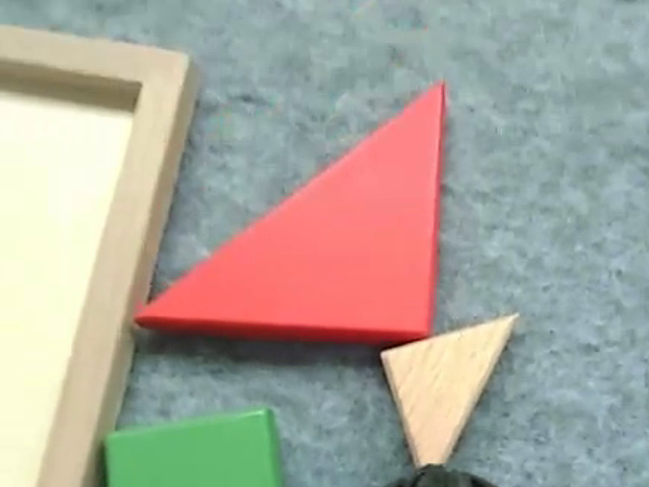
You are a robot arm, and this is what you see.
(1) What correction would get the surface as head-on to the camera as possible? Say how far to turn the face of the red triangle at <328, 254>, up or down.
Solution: Turn it down by 23°
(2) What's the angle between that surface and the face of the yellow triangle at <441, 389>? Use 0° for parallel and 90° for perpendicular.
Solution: 2°
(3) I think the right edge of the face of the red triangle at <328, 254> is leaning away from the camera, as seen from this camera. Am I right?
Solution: No
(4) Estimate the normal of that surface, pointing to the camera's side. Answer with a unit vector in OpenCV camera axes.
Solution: x=-0.15, y=-0.41, z=-0.90
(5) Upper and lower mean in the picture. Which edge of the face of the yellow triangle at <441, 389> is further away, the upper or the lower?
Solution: Upper
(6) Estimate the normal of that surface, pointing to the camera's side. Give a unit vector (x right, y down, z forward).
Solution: x=-0.14, y=-0.38, z=-0.92
